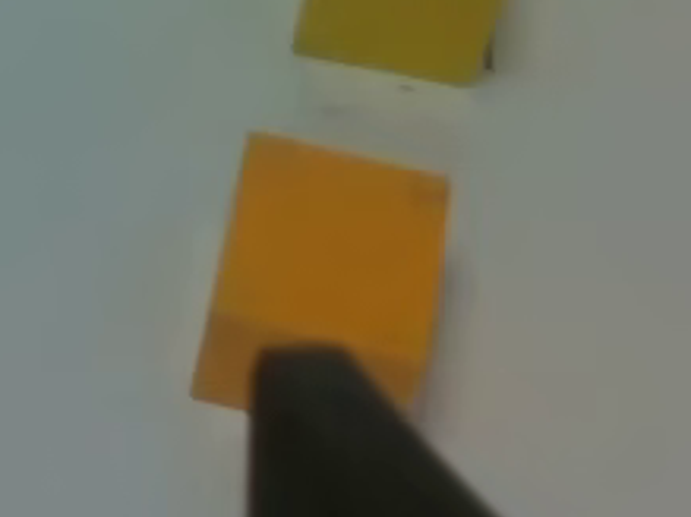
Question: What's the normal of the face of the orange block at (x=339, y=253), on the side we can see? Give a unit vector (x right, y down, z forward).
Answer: [0.18, -0.46, -0.87]

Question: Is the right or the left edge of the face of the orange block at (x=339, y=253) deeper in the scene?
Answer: Right.

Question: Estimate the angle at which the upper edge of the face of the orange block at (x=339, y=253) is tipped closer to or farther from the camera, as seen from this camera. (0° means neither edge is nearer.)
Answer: Farther by 28°.

